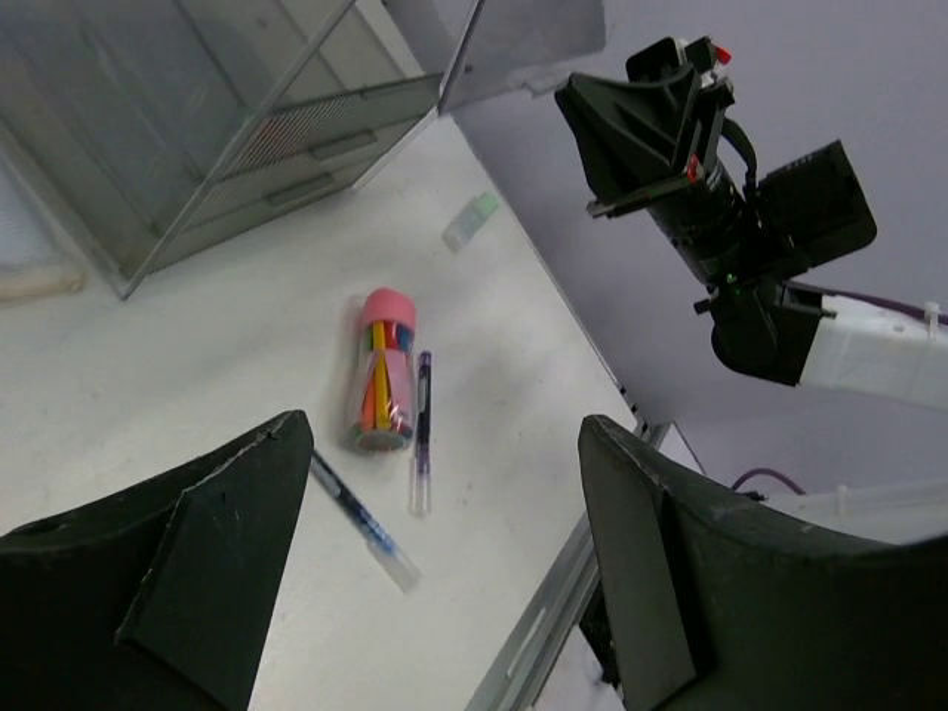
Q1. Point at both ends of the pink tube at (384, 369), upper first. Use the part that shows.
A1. (389, 288) and (378, 451)

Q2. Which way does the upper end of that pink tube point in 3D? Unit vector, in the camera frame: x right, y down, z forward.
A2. [-0.03, -0.81, 0.59]

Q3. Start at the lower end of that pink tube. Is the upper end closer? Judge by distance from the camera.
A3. no

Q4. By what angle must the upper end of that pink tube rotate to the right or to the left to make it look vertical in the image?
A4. turn it to the left by 4 degrees

